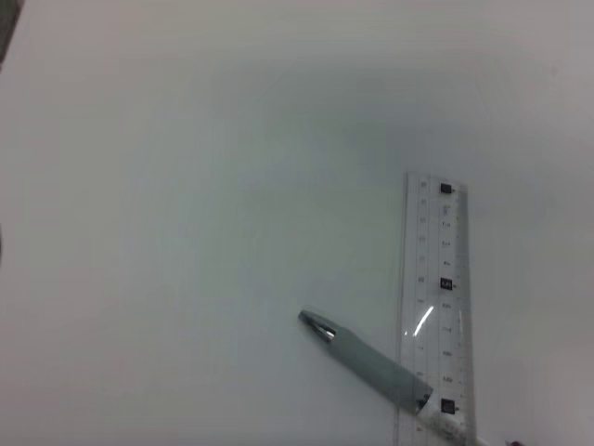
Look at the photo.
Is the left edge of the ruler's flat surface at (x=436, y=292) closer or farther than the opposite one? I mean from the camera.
Closer.
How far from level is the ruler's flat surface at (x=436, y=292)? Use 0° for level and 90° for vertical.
1 deg.
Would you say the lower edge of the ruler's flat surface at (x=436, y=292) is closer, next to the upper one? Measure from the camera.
Yes.
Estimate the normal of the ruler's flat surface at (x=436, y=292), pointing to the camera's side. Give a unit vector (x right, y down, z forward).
[0.09, -0.47, -0.88]
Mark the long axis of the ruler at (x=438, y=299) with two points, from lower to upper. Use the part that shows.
(x=445, y=437) and (x=432, y=171)
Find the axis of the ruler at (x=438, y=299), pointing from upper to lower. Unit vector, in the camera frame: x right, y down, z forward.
[-0.08, 0.87, -0.48]
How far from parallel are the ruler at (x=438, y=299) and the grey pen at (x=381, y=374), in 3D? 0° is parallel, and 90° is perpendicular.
57 deg.
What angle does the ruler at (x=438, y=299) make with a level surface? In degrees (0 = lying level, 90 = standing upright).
1 deg.
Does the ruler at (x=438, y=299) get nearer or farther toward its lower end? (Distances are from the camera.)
Nearer.
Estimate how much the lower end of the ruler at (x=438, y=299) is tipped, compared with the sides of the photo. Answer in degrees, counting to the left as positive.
-3
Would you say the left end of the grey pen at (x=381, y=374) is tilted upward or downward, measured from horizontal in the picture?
Up.
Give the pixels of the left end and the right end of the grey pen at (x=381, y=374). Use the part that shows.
(x=300, y=311) and (x=471, y=444)
